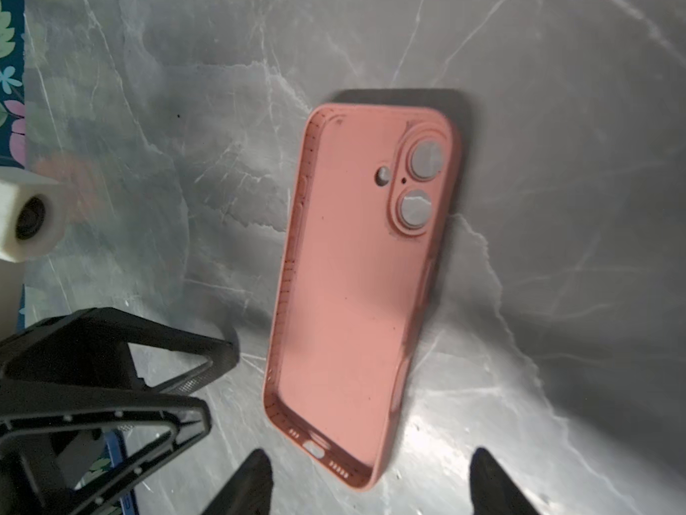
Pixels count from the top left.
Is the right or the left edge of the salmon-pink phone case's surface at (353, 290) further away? left
